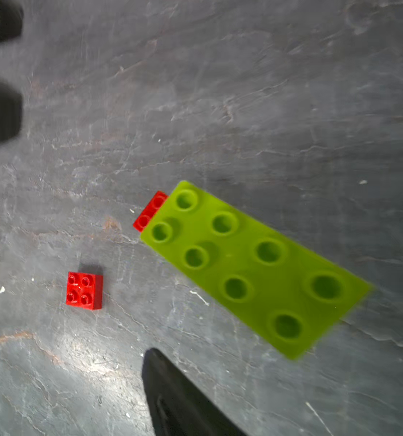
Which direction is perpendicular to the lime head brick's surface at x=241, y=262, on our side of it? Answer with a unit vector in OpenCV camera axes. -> x=-0.10, y=-0.24, z=-0.97
